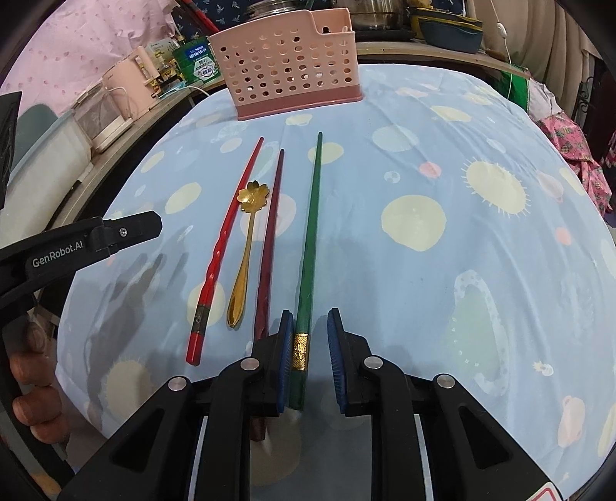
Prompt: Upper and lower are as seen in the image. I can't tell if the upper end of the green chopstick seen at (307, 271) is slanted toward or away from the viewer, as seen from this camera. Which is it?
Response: Away from the viewer.

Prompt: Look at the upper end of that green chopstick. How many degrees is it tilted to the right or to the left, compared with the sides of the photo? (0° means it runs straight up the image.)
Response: To the right by 5 deg.

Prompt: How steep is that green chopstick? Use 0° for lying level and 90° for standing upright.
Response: 1 deg.

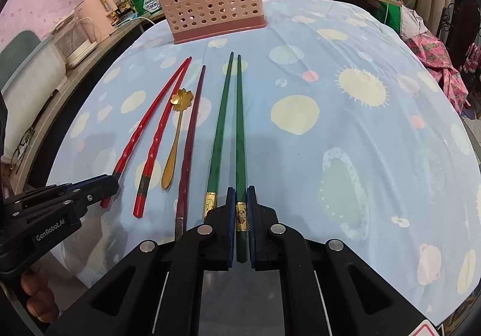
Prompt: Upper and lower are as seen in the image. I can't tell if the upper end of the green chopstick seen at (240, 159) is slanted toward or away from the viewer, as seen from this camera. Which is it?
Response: Away from the viewer.

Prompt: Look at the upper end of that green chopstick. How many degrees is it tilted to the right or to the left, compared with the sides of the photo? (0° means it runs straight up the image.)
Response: To the left by 1 deg.

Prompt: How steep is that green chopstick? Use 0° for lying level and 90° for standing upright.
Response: 5 deg.

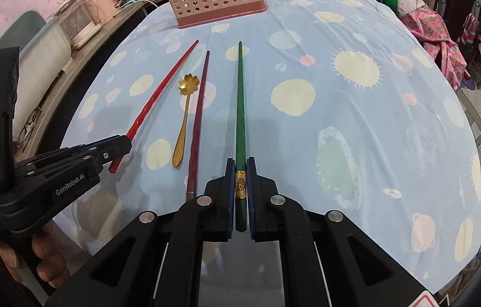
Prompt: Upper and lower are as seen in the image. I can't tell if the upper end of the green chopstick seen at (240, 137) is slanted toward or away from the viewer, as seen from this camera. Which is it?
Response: Away from the viewer.

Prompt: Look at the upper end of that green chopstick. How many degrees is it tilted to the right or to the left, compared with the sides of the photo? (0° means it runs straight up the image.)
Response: 0 deg.

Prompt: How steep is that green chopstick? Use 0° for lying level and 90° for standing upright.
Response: 12 deg.

